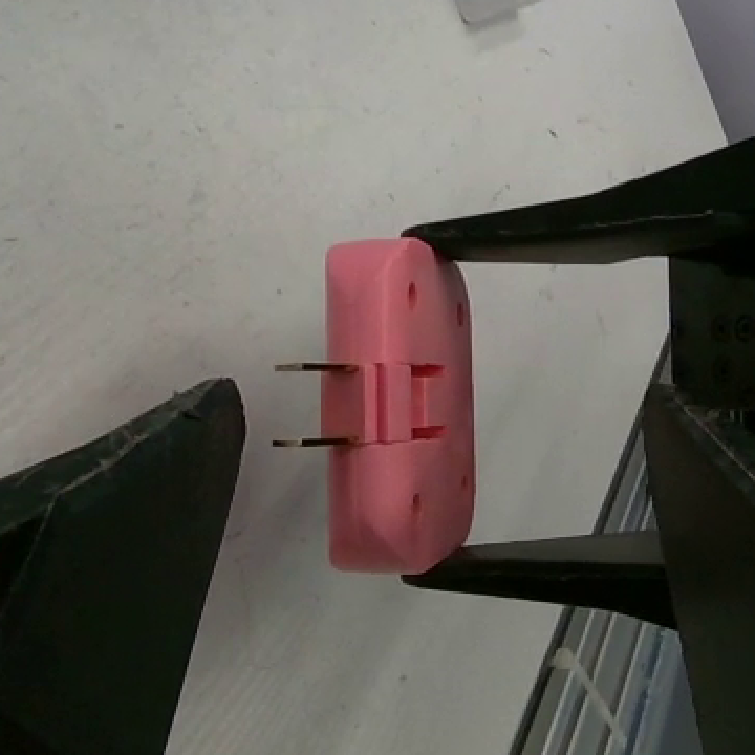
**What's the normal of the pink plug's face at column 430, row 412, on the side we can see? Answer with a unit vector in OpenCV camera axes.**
x=0.90, y=-0.02, z=-0.43

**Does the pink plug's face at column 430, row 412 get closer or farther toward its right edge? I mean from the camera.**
farther

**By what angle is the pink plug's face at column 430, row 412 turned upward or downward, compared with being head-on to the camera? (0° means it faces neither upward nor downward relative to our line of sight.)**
1° up

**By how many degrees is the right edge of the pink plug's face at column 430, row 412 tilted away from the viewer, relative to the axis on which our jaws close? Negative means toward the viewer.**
71

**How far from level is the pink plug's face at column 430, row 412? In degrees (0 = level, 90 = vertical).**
17°

